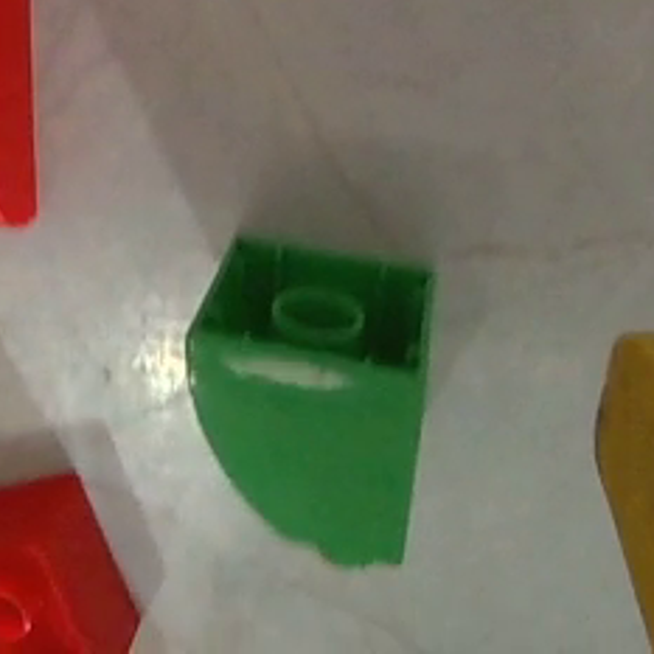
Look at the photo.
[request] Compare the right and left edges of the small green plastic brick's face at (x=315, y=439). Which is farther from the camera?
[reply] Left.
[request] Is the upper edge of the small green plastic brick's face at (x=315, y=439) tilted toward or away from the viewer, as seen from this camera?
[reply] Toward.
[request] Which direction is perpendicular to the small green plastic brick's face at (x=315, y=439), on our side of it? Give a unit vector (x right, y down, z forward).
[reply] [-0.13, 0.48, -0.86]
